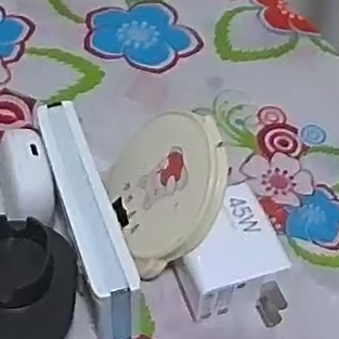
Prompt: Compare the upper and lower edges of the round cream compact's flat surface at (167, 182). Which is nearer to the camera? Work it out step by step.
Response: Normal (right, down, forward): (-0.73, -0.25, -0.63)
Result: lower

